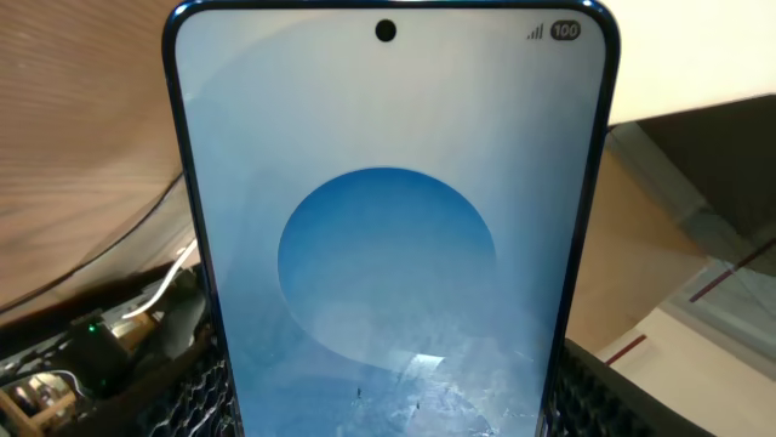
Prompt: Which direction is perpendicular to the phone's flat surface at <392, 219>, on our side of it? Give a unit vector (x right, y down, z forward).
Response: [-0.02, 0.34, -0.94]

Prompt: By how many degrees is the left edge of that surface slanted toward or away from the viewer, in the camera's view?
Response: 1° away from the viewer

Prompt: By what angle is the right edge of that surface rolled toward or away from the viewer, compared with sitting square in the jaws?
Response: 1° toward the viewer

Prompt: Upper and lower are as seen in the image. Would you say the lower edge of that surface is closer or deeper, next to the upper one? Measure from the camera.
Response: deeper

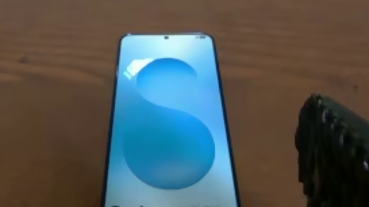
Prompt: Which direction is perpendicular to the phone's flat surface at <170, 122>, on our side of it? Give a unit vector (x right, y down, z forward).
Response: [0.03, -0.64, -0.77]

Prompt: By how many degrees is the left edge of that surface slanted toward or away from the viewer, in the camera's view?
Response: 1° toward the viewer

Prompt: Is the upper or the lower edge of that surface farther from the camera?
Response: the upper edge

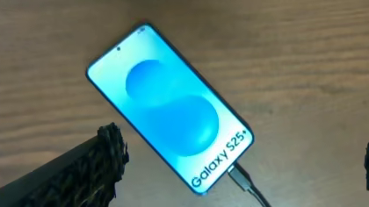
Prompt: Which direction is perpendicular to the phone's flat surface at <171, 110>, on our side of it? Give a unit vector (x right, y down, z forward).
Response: [-0.01, -0.03, -1.00]

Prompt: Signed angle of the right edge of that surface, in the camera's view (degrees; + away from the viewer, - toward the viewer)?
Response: -3

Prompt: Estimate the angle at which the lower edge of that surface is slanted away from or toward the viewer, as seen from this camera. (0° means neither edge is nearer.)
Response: 1° toward the viewer

